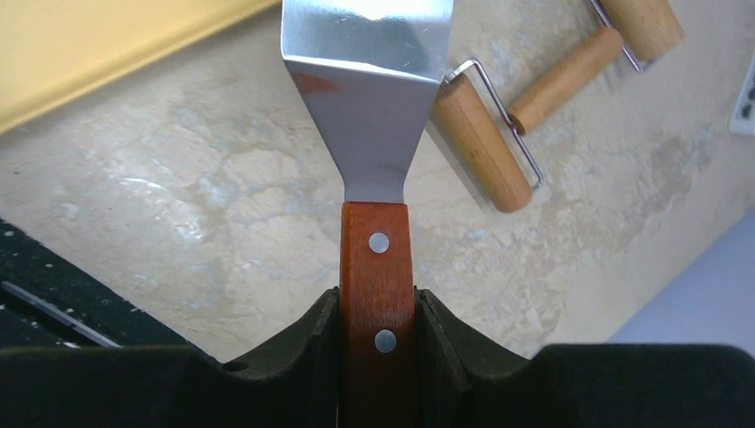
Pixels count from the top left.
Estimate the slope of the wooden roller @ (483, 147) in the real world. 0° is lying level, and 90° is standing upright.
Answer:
1°
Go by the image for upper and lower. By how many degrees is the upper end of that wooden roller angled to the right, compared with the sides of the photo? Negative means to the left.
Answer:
-31
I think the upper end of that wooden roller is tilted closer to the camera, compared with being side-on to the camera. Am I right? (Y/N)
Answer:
Y
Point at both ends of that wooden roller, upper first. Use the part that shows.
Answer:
(445, 85) and (520, 209)
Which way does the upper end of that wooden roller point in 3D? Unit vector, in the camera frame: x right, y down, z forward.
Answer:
x=-0.59, y=-0.66, z=-0.47
